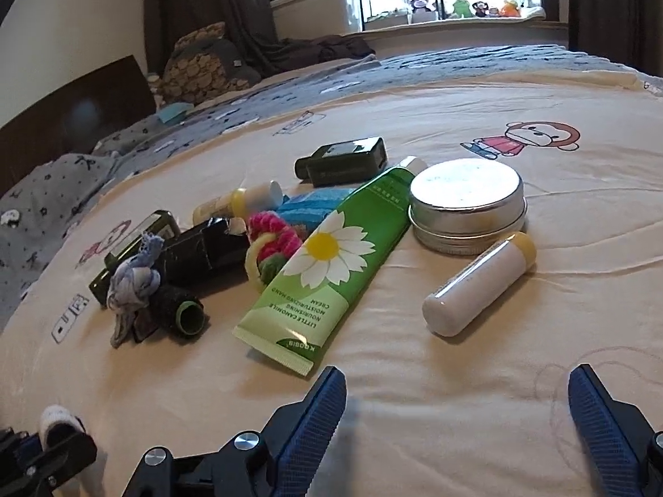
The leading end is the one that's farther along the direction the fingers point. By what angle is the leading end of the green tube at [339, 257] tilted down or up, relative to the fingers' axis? Up by 32 degrees
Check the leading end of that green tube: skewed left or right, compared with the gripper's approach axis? Right
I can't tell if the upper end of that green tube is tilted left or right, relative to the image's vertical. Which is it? Right
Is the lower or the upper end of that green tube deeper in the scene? Upper
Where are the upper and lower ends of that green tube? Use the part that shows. [419, 159] and [268, 361]
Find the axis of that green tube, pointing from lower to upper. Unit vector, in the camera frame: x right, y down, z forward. [0.51, -0.64, 0.58]
